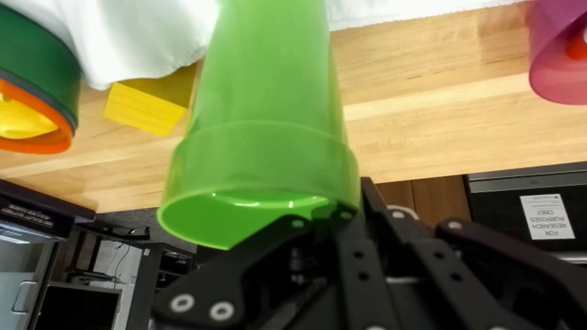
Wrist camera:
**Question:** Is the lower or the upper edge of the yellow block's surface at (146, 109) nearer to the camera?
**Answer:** upper

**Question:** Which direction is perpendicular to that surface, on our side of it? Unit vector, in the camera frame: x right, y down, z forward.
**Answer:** [0.01, 0.89, -0.46]

